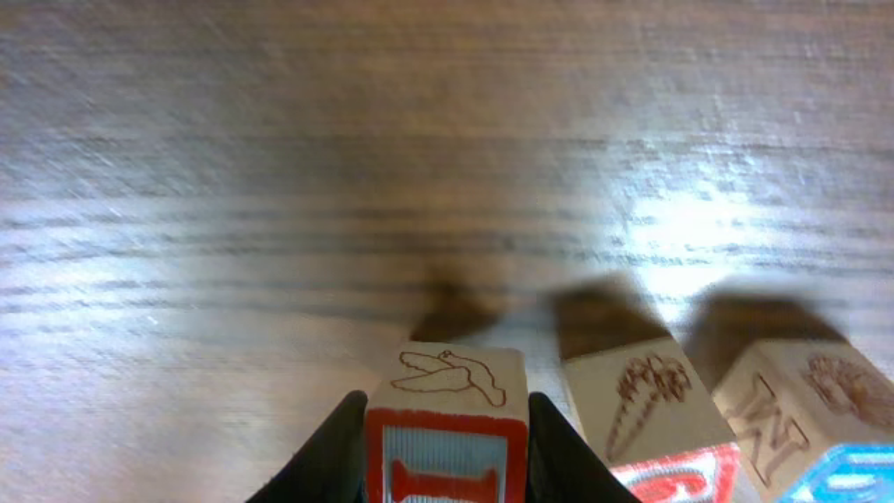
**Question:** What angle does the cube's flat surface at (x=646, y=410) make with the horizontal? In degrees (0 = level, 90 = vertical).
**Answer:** 90 degrees

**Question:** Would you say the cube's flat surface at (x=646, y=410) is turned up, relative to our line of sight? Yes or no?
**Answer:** yes

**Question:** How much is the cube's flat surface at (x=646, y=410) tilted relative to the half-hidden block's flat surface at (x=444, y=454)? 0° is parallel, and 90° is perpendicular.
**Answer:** 66 degrees

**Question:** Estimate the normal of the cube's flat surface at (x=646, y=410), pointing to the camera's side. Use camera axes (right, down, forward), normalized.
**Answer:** (-0.21, -0.79, -0.57)

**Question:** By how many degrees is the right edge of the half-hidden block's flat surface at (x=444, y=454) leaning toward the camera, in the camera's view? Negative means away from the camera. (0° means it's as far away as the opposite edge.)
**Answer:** 4

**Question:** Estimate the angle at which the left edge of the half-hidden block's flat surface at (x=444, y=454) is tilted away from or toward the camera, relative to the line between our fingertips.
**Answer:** 3 degrees away

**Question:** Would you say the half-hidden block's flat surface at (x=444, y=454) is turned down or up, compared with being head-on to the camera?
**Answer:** down

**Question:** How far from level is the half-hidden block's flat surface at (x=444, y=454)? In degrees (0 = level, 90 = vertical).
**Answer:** 24 degrees

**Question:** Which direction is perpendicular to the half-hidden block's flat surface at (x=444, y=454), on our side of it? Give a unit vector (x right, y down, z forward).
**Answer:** (-0.05, 0.21, -0.98)

